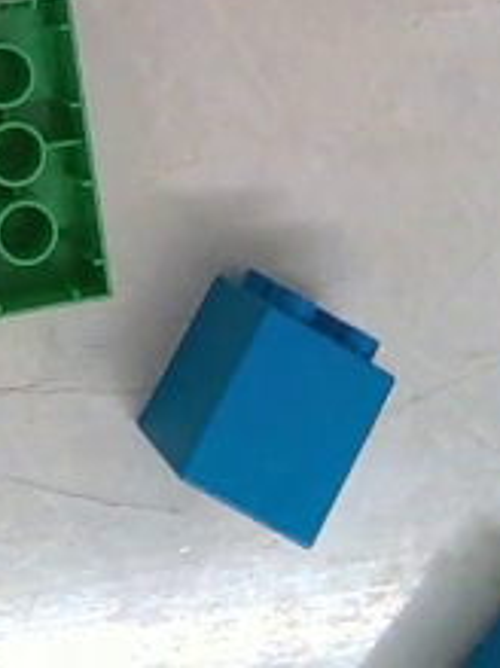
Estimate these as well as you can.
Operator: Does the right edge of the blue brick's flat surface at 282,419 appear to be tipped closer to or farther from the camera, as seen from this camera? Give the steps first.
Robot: Normal (right, down, forward): [0.33, 0.25, -0.91]
Result: Farther.
